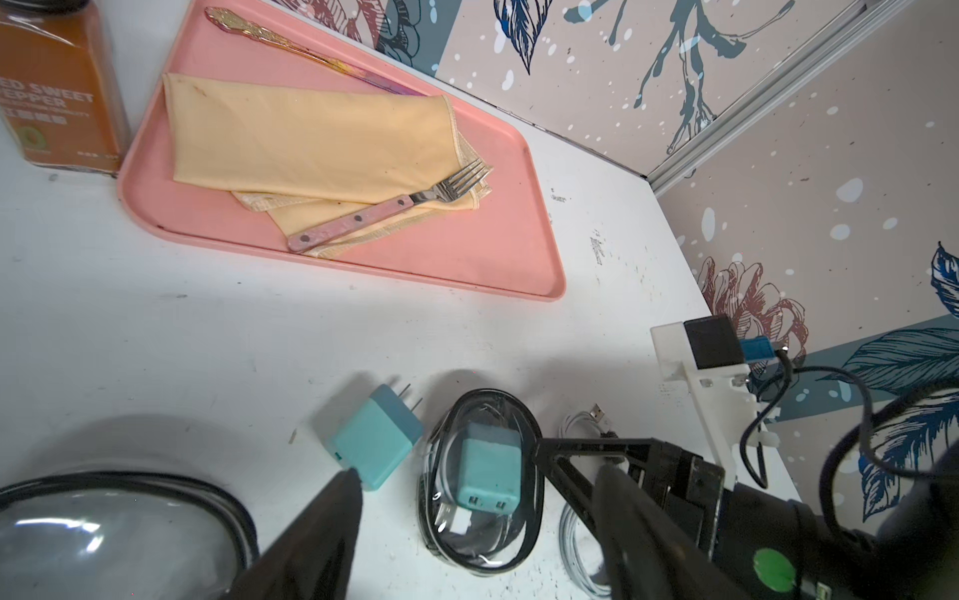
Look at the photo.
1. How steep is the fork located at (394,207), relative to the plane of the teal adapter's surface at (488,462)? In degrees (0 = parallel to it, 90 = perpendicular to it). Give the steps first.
Ends: left (287,246); right (492,172)
Axis, right to left (right, down, forward): [-0.59, 0.43, -0.68]
Other normal: [0.32, -0.64, -0.70]
Result: 1°
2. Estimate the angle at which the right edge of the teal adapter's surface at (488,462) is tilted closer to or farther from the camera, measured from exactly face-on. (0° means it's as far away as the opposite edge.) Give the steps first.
Normal (right, down, forward): [0.32, -0.64, -0.70]
Result: 21° farther
